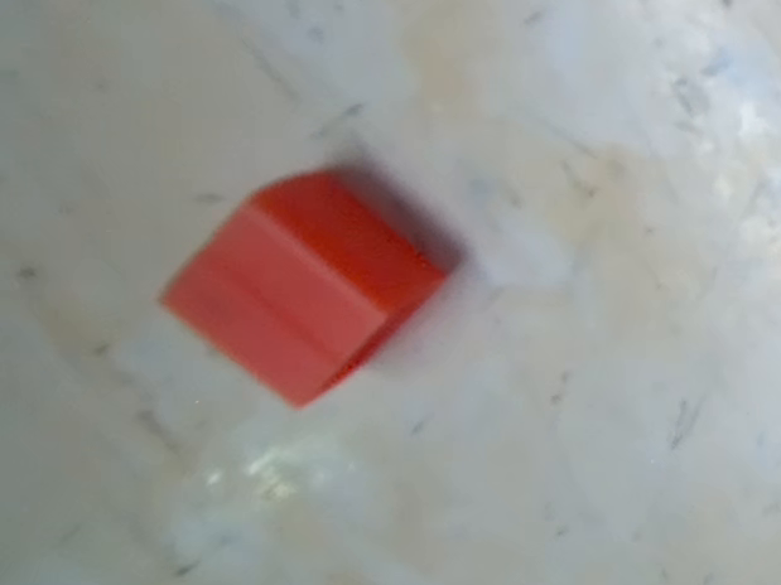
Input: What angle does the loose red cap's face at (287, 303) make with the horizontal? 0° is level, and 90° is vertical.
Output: 3°.
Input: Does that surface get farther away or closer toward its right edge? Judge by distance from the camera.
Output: Closer.
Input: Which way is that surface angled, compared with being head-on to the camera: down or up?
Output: Down.
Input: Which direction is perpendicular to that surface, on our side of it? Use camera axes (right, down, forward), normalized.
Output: x=-0.60, y=0.37, z=-0.71
